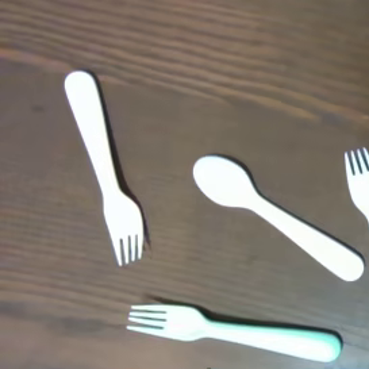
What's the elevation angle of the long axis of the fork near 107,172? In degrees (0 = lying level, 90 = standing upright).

1 deg

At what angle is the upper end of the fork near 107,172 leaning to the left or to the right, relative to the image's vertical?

18 deg left

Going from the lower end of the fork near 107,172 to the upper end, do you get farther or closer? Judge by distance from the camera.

farther

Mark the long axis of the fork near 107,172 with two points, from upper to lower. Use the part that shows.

74,71 and 135,262

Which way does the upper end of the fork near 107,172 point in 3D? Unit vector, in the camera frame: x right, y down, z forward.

[-0.24, -0.93, 0.28]

